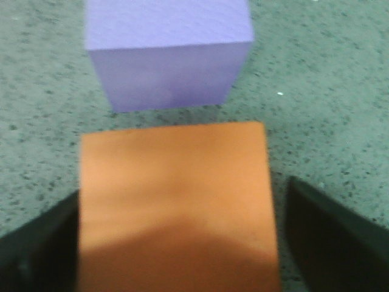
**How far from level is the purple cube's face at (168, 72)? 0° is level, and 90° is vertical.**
89°.

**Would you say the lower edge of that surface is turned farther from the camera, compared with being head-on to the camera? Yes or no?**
Yes.

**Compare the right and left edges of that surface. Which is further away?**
The right edge.

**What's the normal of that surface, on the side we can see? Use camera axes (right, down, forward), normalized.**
[0.12, 0.96, -0.24]

